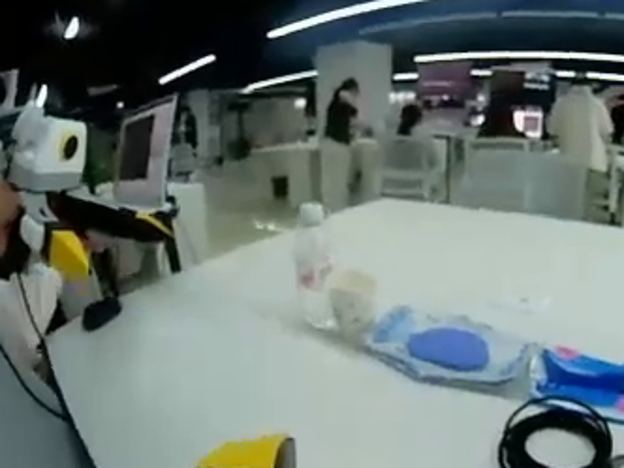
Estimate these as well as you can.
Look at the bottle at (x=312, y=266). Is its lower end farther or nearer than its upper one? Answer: Farther
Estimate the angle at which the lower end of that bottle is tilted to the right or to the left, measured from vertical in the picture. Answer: 3 degrees right
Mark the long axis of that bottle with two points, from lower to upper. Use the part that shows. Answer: (x=317, y=329) and (x=310, y=203)
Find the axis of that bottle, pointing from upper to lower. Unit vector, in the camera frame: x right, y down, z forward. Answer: x=0.04, y=0.99, z=0.12
